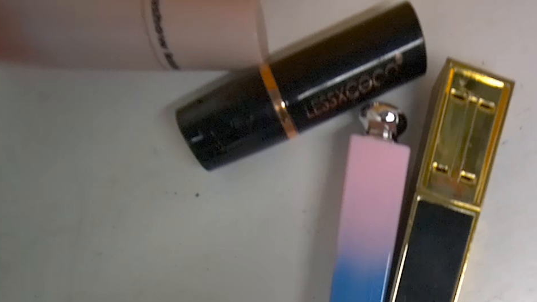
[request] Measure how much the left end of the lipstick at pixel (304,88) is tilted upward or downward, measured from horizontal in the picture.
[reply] 25 deg downward
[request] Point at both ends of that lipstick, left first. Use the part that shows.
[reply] (186,142) and (422,34)
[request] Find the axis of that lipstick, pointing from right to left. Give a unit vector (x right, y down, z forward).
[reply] [-0.90, 0.42, 0.09]
